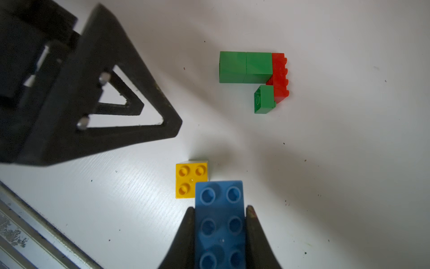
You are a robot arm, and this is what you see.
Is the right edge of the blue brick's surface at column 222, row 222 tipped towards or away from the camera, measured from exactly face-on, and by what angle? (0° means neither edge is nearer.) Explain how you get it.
Normal (right, down, forward): [0.01, -0.27, -0.96]
Result: Away from the camera by 3°
